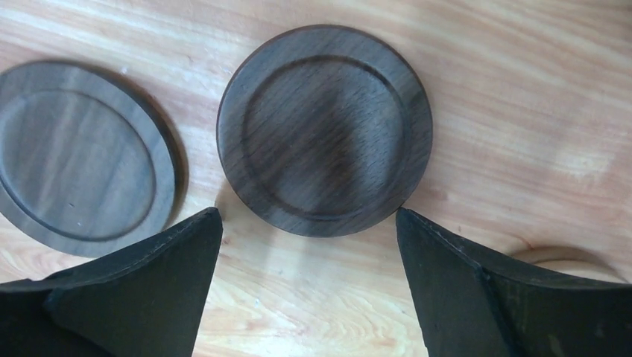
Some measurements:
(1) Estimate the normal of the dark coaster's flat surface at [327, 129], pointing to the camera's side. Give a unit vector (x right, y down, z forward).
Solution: (0.01, 0.33, -0.94)
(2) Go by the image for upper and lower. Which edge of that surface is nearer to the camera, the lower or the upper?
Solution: The upper edge.
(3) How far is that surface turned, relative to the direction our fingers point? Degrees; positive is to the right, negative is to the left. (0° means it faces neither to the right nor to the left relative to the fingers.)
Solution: 1
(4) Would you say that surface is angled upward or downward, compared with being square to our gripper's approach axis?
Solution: Upward.
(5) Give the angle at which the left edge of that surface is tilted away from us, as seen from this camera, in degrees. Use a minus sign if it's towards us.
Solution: -2
